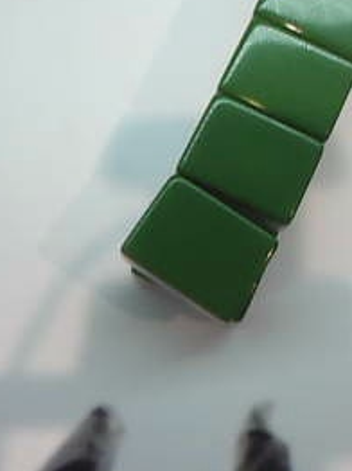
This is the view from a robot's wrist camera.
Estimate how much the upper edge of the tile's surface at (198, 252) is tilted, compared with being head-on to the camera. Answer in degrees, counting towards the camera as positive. -7
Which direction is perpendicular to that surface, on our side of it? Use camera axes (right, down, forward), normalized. (0.05, -0.14, -0.99)
